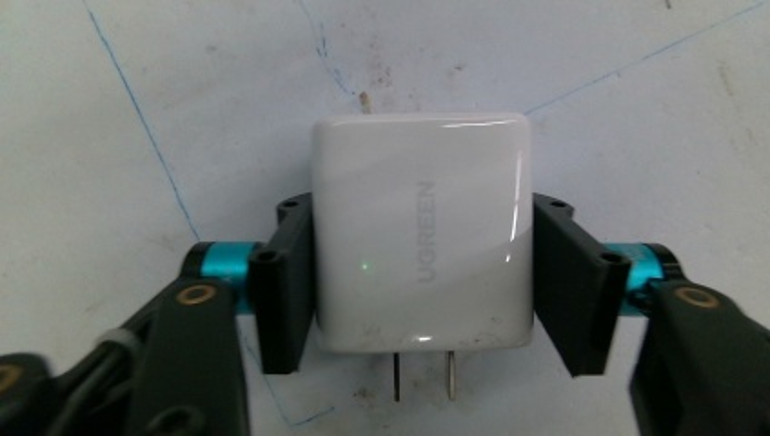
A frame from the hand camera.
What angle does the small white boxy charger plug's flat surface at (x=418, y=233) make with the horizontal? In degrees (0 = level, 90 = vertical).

1°

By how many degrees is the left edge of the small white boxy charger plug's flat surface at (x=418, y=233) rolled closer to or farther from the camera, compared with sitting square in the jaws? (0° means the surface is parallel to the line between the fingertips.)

0°

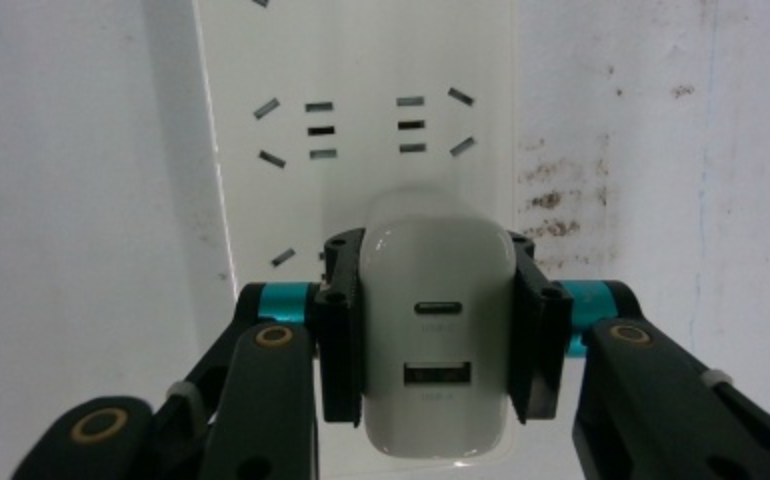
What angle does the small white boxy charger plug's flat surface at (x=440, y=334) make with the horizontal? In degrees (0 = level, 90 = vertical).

3°

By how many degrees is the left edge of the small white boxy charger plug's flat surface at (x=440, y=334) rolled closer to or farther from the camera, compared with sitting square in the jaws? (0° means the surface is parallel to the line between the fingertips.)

1° closer

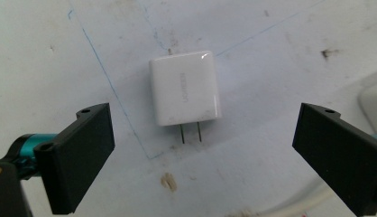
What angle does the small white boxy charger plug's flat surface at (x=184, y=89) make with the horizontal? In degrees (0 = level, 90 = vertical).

2°

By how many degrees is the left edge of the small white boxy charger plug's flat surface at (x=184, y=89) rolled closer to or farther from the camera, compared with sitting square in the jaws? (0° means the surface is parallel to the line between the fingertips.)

5° farther

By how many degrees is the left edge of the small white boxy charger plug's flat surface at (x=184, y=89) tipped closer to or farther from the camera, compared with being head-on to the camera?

5° farther

